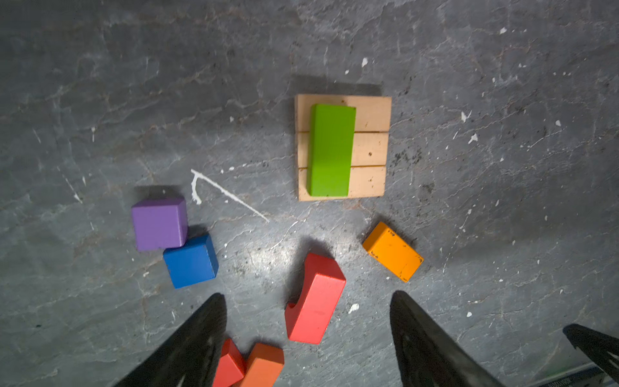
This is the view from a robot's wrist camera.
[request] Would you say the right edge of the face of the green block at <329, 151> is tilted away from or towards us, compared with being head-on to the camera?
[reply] Away.
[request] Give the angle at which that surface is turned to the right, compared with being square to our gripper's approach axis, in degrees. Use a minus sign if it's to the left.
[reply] 12
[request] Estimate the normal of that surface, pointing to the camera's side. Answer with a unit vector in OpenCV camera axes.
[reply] x=0.22, y=0.27, z=-0.94
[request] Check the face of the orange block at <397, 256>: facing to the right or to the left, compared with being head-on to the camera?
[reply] Right.
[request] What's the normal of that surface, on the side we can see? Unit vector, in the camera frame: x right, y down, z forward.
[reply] x=0.22, y=0.27, z=-0.94
